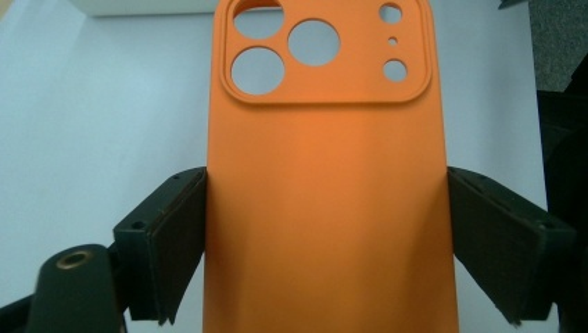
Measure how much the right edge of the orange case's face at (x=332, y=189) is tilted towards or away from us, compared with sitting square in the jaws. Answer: 0°.
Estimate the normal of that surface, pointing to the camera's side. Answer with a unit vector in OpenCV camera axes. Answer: [0.00, -0.13, -0.99]
